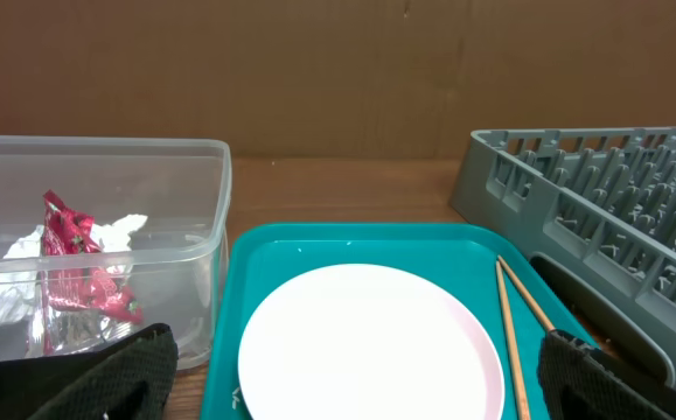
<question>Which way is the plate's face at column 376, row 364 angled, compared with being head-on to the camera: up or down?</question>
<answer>up</answer>
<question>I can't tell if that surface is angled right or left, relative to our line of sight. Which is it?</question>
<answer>right</answer>
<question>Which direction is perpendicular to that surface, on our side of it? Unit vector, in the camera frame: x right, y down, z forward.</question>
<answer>x=0.09, y=-0.85, z=-0.52</answer>
